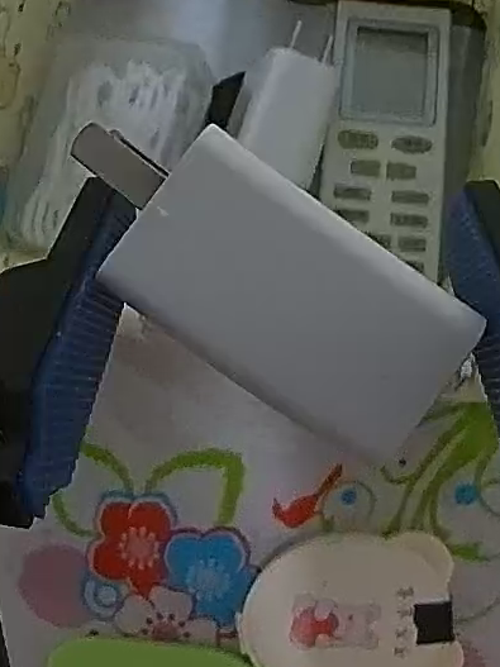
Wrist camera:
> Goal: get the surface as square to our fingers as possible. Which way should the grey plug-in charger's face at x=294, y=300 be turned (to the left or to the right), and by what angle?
Turn it 3 deg right
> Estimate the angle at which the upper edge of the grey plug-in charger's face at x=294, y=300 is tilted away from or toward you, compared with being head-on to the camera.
7 deg toward
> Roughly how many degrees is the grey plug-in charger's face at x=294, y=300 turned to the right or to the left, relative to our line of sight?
2 deg left
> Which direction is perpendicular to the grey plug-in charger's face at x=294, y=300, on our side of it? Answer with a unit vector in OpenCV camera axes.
[-0.10, 0.16, -0.98]
